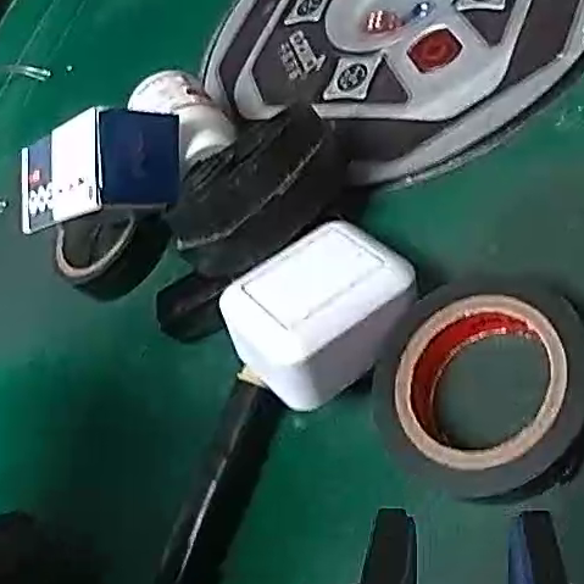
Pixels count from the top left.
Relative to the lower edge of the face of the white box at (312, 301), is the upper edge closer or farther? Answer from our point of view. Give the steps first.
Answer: Normal (right, down, forward): x=-0.28, y=-0.60, z=-0.75
Result: farther
